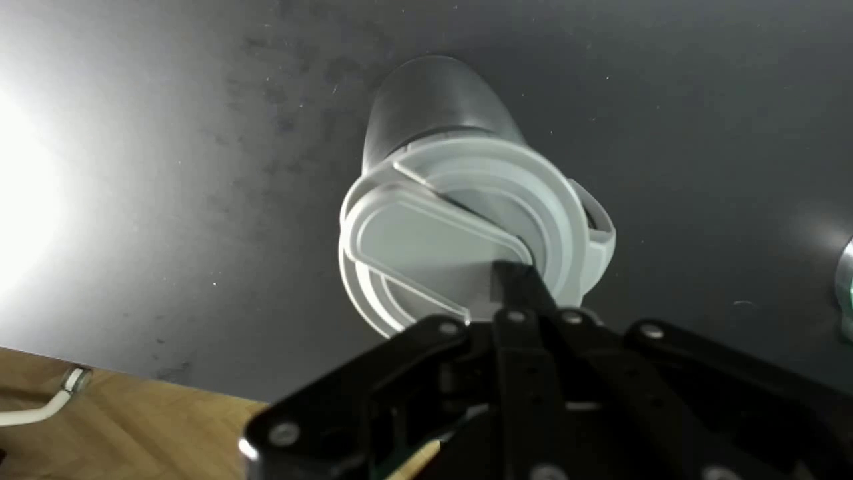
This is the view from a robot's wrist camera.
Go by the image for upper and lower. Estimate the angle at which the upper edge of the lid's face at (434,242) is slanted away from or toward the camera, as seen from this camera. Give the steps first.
Normal (right, down, forward): x=0.07, y=0.38, z=-0.92
Result: Toward by 23 degrees.
